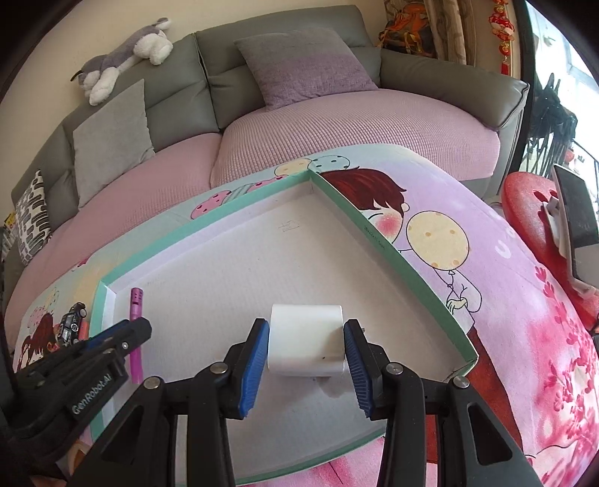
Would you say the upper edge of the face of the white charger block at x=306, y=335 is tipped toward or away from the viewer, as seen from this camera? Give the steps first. Normal (right, down, forward): x=-0.04, y=-0.67, z=-0.75
Result: Away.
